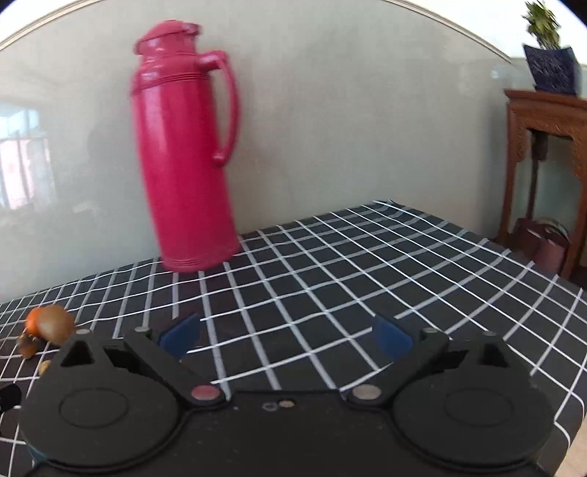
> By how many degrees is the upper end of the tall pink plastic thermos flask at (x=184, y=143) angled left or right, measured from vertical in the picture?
5 degrees left
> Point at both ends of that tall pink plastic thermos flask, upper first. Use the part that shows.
(x=179, y=18) and (x=202, y=269)
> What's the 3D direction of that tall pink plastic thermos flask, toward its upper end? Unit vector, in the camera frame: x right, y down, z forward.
(-0.06, -0.94, -0.32)
